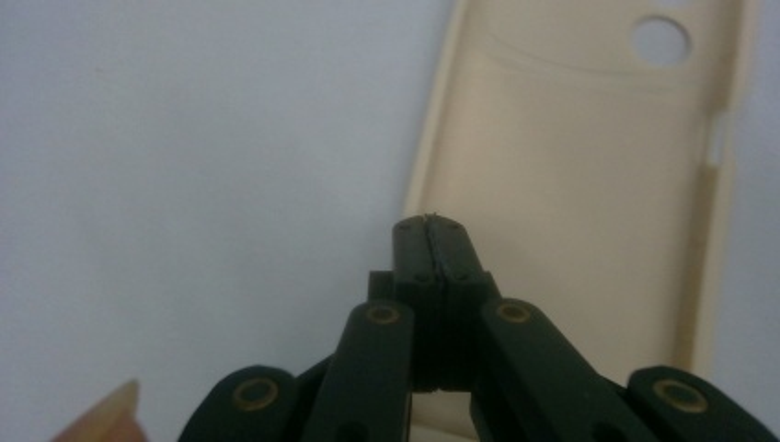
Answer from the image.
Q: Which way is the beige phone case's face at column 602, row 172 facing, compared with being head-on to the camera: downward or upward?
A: Up
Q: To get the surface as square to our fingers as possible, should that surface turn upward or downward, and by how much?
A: Turn it down by 26 degrees
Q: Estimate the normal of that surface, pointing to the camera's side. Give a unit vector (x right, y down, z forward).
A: [-0.10, -0.15, -0.98]
